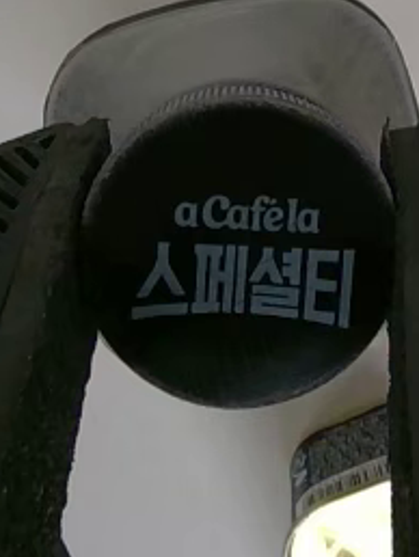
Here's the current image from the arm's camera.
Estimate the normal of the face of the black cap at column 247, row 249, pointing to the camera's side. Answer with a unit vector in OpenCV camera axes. [-0.12, 0.30, -0.95]
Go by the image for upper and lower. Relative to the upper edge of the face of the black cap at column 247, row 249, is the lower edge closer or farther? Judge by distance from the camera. Farther.
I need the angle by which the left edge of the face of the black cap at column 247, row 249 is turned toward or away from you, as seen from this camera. Away by 5°.
